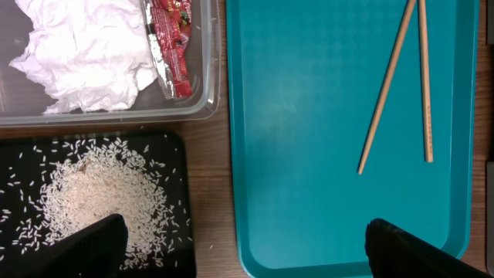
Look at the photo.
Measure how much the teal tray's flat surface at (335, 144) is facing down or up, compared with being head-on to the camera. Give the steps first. Normal (right, down, forward): x=0.06, y=0.08, z=-1.00
Result: down by 6°
